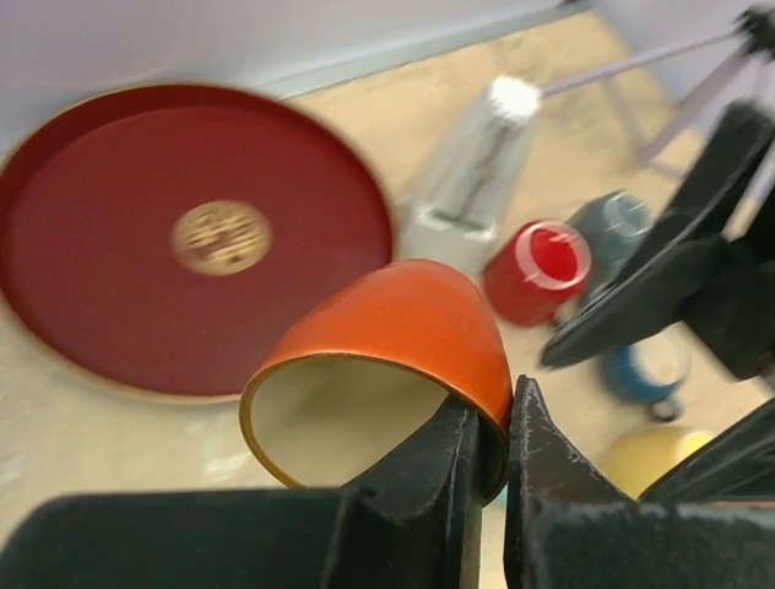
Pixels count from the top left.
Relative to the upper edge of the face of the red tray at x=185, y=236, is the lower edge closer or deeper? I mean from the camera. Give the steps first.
Normal (right, down, forward): [0.16, -0.39, -0.91]
Result: closer
